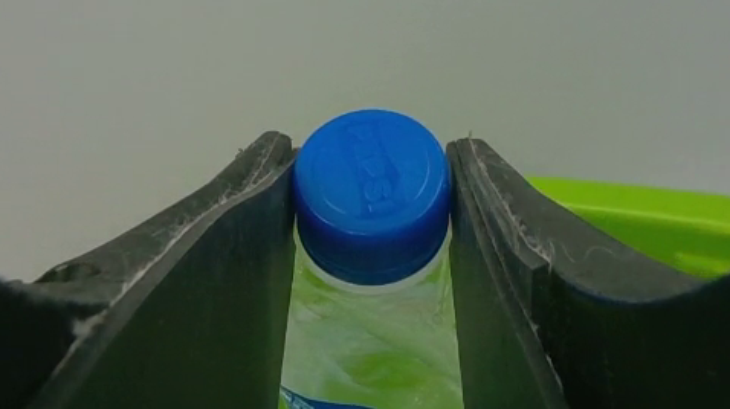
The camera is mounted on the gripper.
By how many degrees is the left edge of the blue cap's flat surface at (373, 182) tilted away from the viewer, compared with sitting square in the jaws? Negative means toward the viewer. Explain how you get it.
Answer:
Normal (right, down, forward): (-0.03, -0.47, -0.88)
Line between the fingertips: (1.00, 0.00, -0.02)
Result: 0
